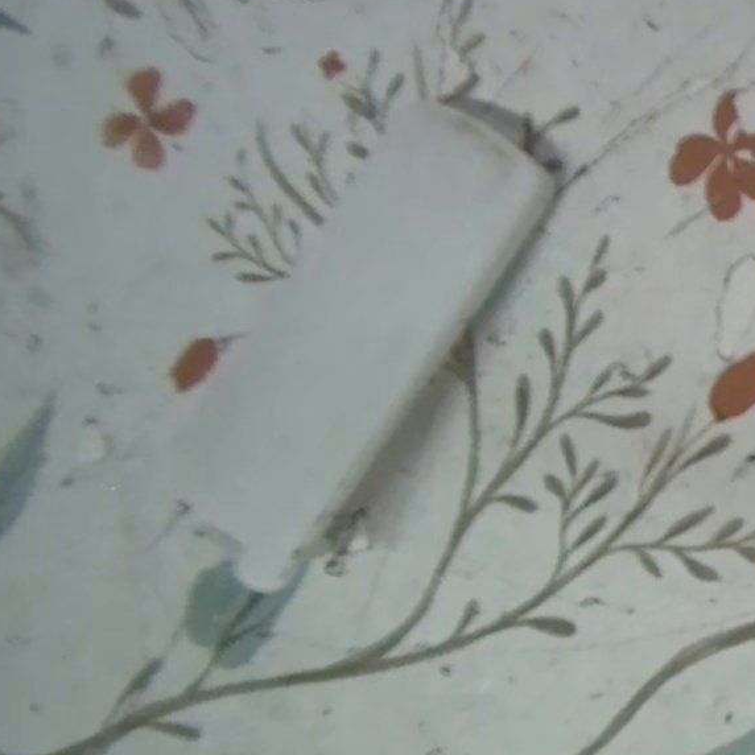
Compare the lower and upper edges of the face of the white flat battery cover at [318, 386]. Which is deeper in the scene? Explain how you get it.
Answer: Normal (right, down, forward): x=-0.73, y=-0.30, z=-0.61
Result: the upper edge
